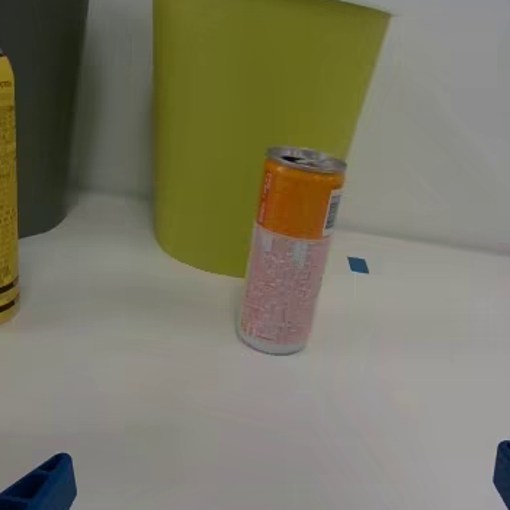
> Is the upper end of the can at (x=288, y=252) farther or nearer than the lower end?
nearer
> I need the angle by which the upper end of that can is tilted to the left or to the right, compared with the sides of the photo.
right by 11 degrees
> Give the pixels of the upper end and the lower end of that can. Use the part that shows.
(x=308, y=149) and (x=270, y=353)
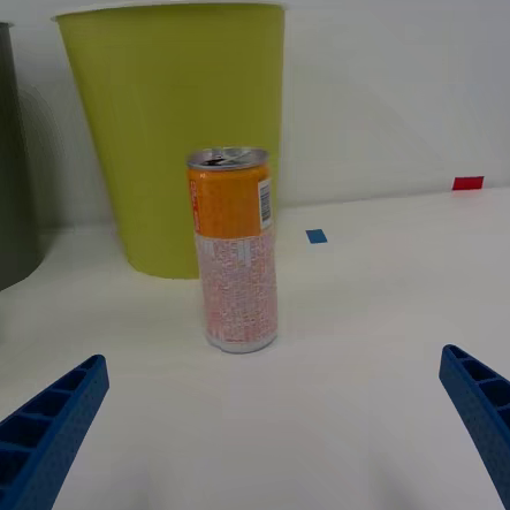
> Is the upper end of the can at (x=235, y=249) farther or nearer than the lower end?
nearer
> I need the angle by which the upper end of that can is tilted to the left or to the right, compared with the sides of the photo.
left by 4 degrees
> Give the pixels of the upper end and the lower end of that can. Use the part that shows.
(x=227, y=147) and (x=243, y=353)
